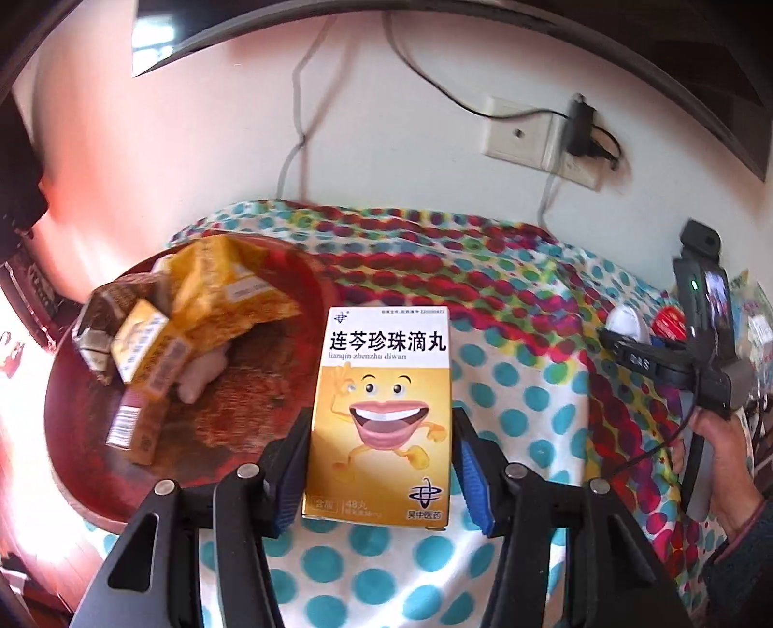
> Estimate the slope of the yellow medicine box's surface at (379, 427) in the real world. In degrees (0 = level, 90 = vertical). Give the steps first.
Normal (right, down, forward): [-0.11, -0.50, -0.86]
Up: [0.05, -0.72, -0.69]
Result: 18°
